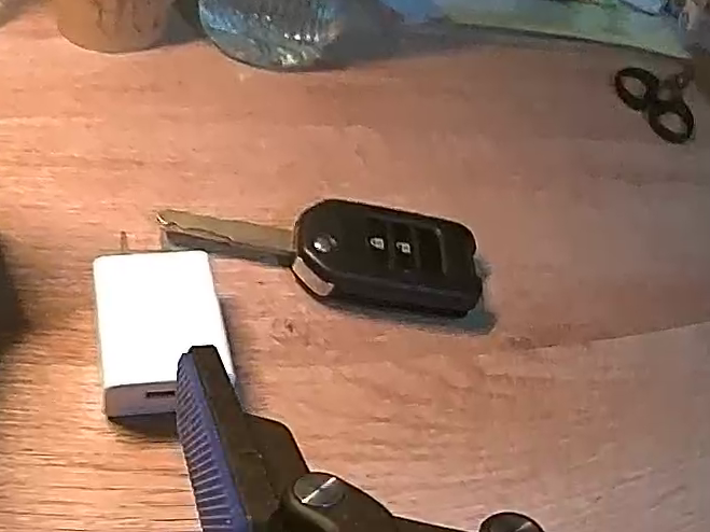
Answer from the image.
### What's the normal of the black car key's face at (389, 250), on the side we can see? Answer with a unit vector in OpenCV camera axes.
x=0.31, y=-0.56, z=-0.77

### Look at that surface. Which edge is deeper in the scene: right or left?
right

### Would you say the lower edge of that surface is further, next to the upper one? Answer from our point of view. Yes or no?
no

